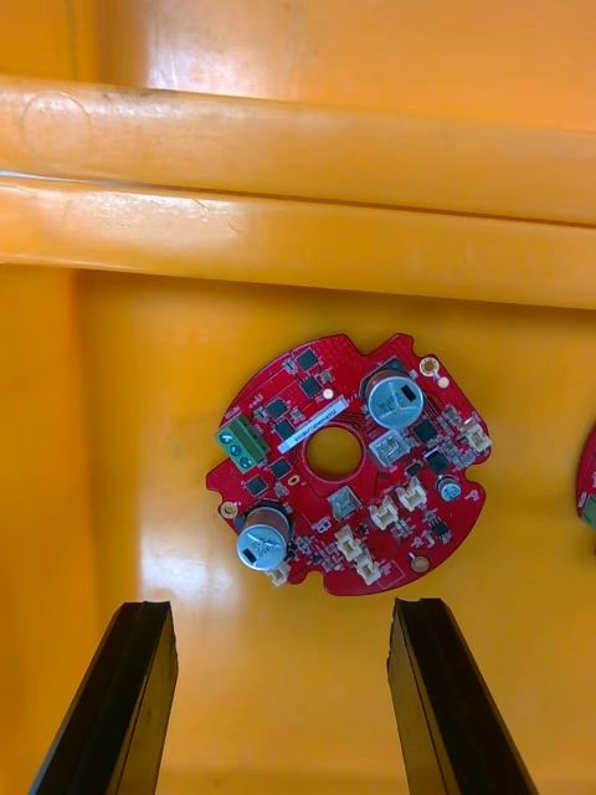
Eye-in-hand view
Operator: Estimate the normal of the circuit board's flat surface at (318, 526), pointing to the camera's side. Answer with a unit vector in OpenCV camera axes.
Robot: [-0.04, 0.27, -0.96]
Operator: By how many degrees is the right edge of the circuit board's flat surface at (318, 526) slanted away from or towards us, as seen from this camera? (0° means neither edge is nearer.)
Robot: towards us by 1°
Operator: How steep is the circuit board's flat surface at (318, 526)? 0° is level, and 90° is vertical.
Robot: 6°
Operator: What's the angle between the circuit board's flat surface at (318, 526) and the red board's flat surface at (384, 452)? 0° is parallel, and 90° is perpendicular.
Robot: 1°
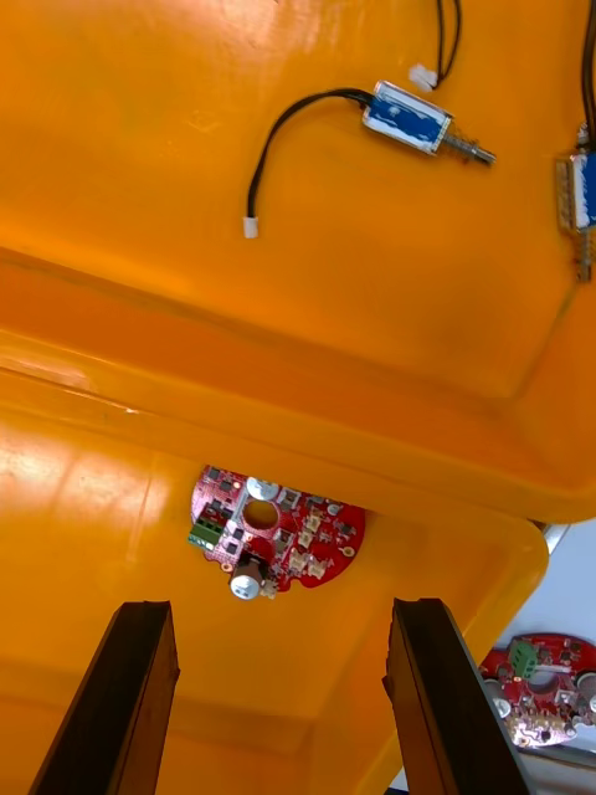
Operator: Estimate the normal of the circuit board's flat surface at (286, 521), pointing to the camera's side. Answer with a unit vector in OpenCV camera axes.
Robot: [-0.14, 0.36, -0.92]
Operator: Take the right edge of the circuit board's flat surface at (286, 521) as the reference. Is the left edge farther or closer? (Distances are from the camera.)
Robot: farther
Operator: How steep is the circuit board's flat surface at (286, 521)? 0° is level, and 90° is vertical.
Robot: 9°
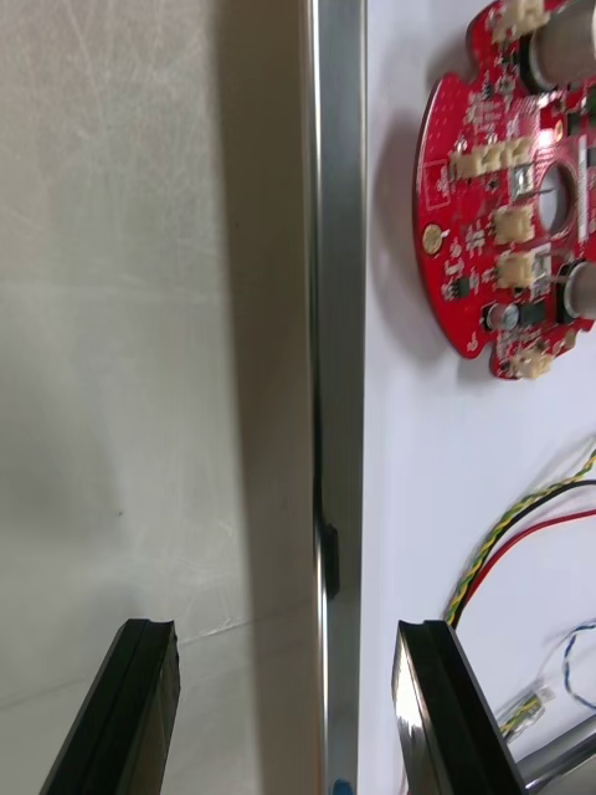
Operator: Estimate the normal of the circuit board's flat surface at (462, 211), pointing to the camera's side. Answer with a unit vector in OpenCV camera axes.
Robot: [0.52, 0.23, -0.82]
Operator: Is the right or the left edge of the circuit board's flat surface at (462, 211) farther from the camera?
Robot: the right edge
